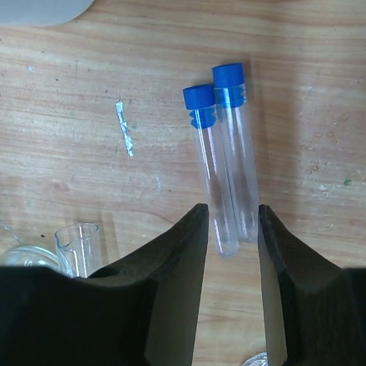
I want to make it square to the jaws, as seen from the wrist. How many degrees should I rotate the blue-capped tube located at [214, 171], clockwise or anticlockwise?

turn it clockwise by 8°

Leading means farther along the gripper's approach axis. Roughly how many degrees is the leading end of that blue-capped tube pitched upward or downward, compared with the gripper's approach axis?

upward by 63°

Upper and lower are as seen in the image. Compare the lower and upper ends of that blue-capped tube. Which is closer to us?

the upper end

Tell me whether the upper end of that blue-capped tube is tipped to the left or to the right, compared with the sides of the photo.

to the left

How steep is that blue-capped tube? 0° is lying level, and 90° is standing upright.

3°

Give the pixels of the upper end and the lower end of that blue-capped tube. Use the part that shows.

[198, 85] and [229, 256]

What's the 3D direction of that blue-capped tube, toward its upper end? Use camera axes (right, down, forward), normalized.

(-0.20, -0.90, -0.39)

